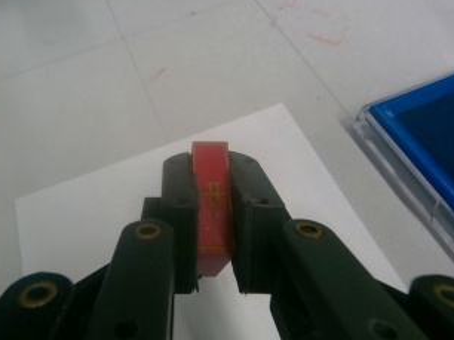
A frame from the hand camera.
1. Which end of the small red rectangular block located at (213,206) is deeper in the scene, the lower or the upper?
Upper
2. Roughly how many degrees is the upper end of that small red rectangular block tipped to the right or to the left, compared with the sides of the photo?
4 degrees left
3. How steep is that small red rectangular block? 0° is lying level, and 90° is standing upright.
2 degrees
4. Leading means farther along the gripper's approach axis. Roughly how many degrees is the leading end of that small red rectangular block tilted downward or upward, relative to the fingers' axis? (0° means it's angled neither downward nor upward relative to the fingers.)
43 degrees up
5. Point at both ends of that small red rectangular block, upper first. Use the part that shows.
(208,141) and (218,275)
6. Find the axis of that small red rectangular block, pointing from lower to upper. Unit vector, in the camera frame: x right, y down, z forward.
[-0.09, -0.88, 0.46]
